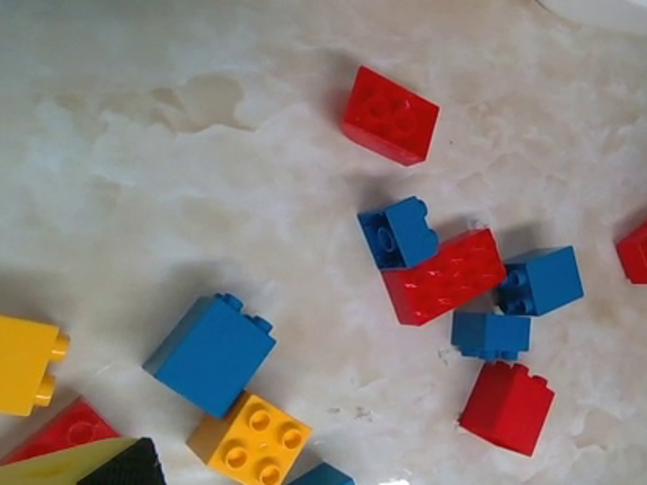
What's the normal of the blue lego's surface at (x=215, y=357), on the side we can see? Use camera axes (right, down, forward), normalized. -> [0.36, -0.08, -0.93]
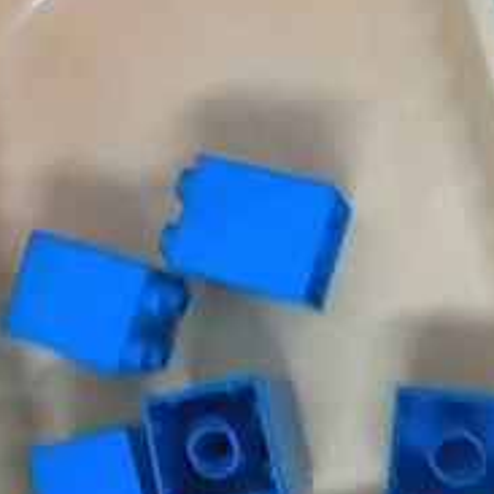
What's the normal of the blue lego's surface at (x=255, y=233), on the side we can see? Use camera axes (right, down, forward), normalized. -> [-0.23, -0.13, -0.96]
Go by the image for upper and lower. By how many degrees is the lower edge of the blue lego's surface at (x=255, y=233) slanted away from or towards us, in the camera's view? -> 9 deg towards us.
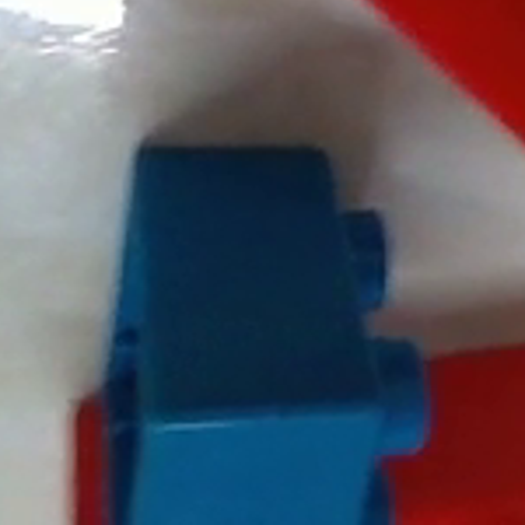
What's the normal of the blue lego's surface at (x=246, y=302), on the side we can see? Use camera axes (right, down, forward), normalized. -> [0.11, -0.70, -0.71]
